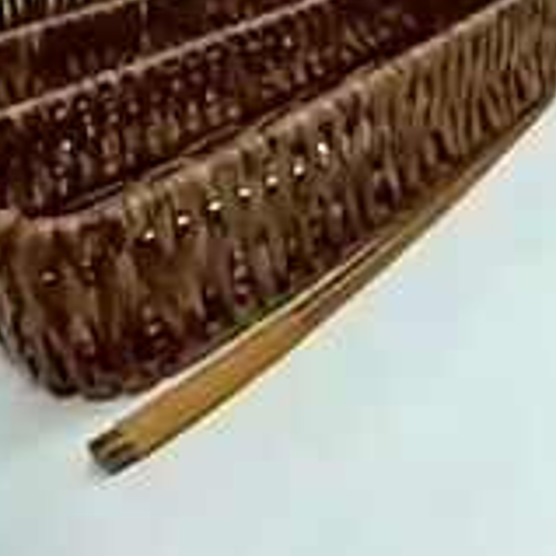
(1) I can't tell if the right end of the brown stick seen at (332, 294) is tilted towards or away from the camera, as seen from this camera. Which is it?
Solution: away
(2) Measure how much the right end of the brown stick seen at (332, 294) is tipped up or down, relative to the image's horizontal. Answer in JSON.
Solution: {"direction": "up", "degrees": 38}
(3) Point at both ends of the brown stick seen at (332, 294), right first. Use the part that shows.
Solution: (548, 100) and (95, 459)
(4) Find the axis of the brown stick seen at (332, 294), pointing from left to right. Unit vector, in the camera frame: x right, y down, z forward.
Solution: x=0.66, y=-0.48, z=0.58
